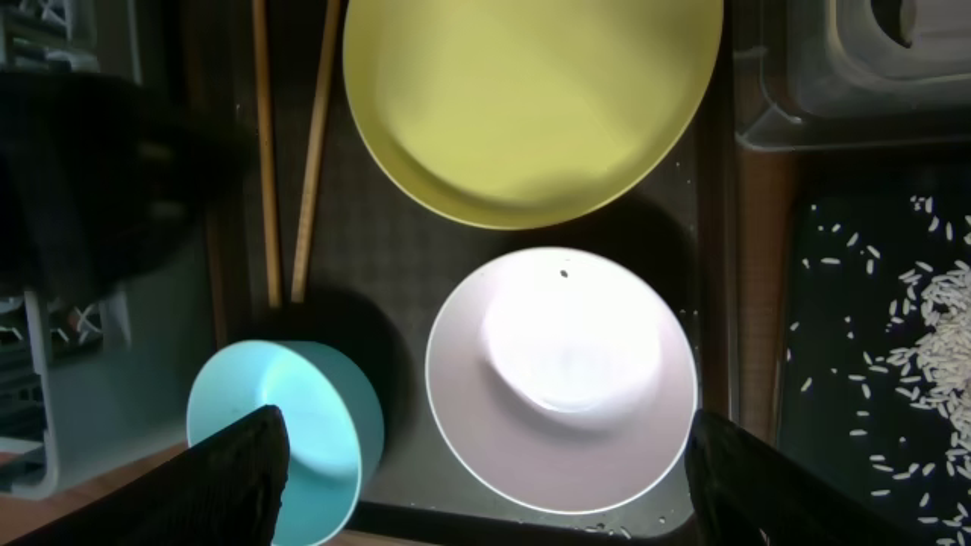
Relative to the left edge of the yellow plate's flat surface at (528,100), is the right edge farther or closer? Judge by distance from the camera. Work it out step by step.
Normal (right, down, forward): [-0.31, 0.09, -0.95]
Result: Closer
